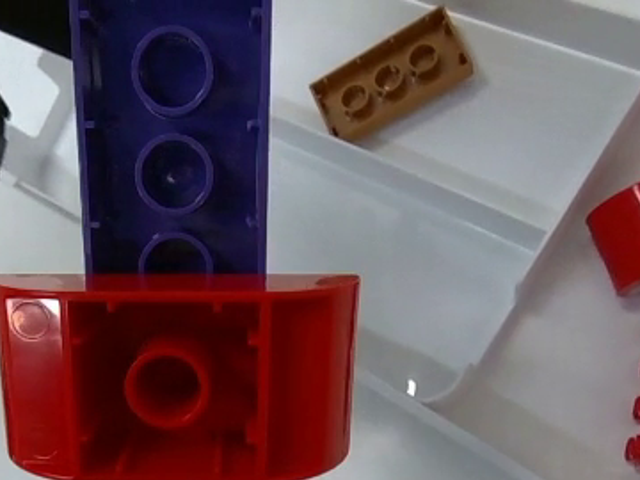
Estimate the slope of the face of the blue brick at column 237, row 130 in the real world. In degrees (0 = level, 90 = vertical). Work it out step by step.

Normal (right, down, forward): [-0.01, 0.12, -0.99]
Up: [-0.26, -0.28, -0.92]
Result: 28°

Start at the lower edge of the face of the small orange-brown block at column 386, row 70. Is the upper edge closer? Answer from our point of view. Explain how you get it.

Normal (right, down, forward): [-0.25, -0.18, -0.95]
Result: no

